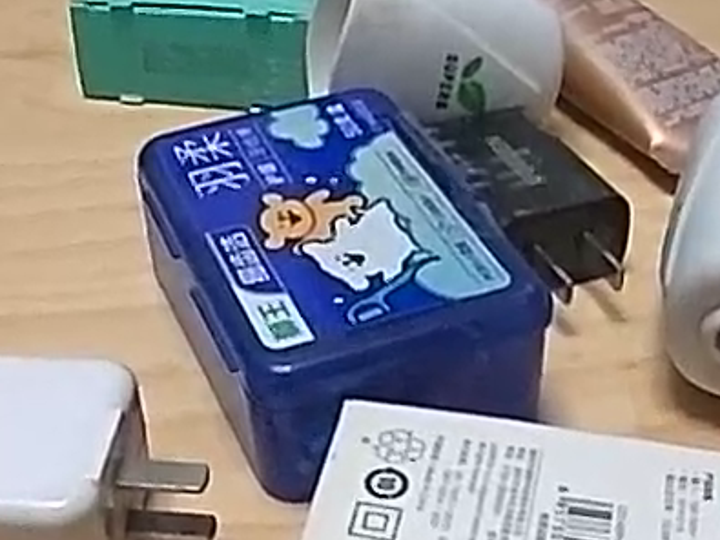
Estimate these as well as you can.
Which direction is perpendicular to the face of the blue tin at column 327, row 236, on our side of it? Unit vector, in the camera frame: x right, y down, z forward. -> [-0.07, -0.79, -0.61]
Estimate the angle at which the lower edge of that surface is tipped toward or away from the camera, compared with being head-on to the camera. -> 54 degrees toward
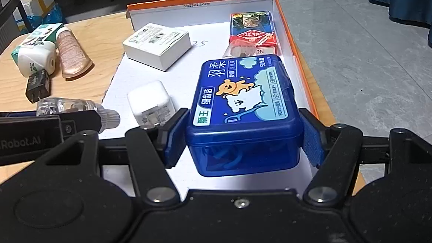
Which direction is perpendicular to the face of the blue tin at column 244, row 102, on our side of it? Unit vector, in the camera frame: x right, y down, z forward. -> [-0.15, -0.78, -0.61]
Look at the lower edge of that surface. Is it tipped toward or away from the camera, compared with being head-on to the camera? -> Toward
